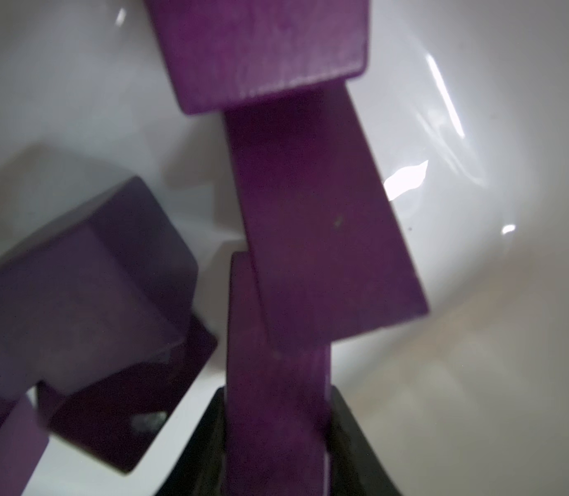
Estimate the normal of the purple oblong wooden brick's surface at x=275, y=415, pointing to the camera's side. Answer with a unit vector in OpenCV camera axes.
[0.02, -0.06, -1.00]
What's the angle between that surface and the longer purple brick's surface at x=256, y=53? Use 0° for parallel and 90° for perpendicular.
34°
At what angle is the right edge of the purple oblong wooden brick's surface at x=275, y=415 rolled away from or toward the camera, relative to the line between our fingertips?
0°
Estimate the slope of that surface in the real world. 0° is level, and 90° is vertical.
32°
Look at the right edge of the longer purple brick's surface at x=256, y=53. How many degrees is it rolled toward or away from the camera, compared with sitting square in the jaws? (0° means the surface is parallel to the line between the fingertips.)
away by 7°
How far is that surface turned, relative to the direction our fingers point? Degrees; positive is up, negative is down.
-2
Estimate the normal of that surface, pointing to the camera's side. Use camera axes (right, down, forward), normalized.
[0.14, 0.50, -0.85]
